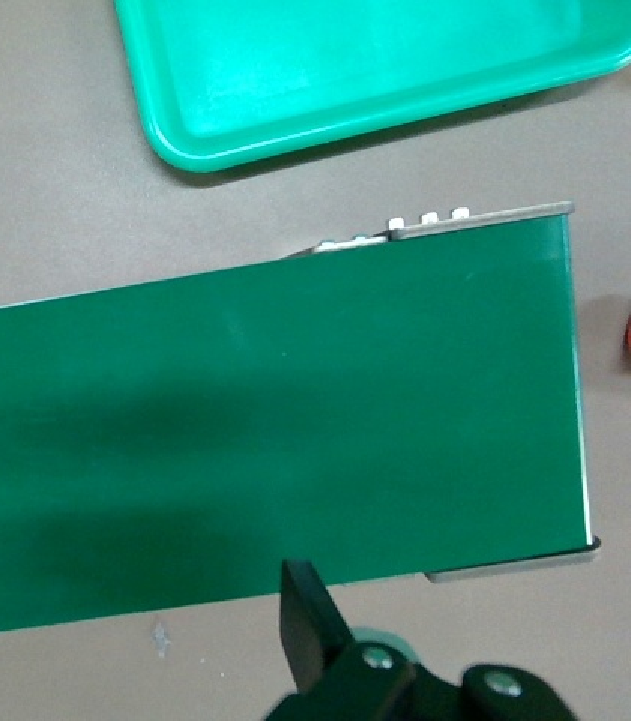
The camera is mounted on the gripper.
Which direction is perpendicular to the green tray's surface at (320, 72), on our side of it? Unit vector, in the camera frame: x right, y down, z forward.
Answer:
(0.24, 0.09, -0.97)
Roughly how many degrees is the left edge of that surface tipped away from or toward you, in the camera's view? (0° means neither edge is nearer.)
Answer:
Toward me by 14°.
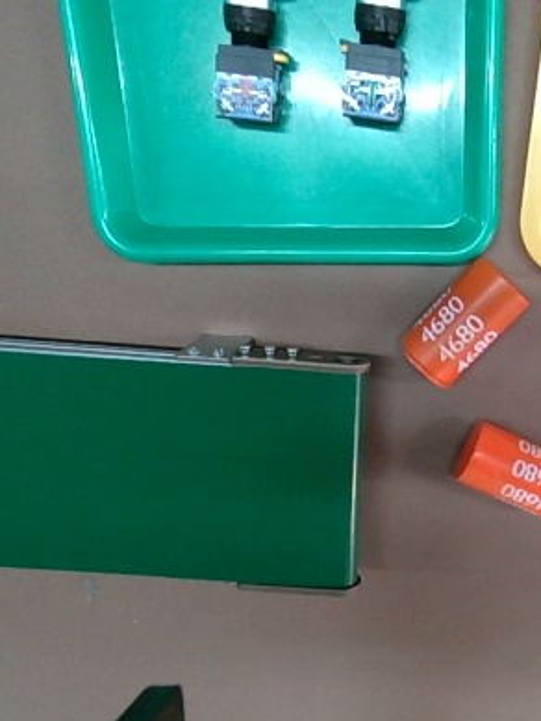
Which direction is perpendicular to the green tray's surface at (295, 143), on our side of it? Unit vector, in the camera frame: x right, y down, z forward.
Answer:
(-0.21, 0.22, -0.95)
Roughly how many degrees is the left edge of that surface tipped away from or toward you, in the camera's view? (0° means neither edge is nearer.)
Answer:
Away from me by 10°.
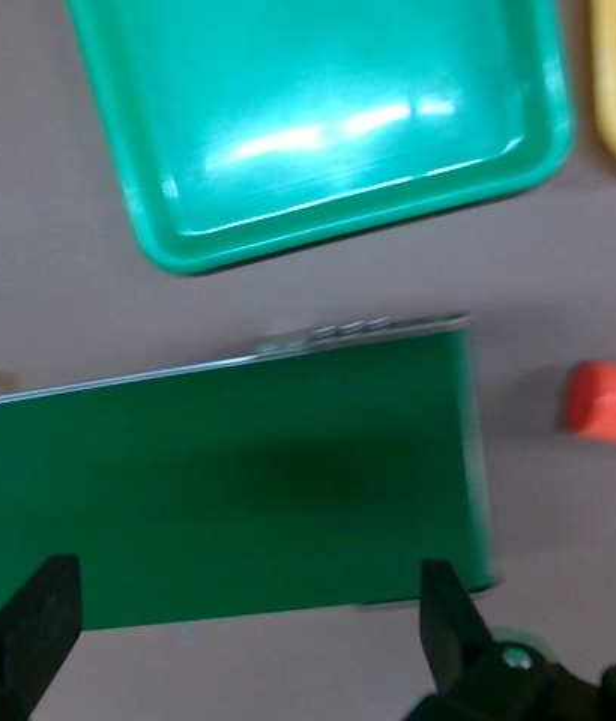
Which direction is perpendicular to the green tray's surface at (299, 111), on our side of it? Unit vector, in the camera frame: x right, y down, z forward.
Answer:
(-0.06, 0.20, -0.98)
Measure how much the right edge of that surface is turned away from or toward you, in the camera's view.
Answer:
Toward me by 4°.
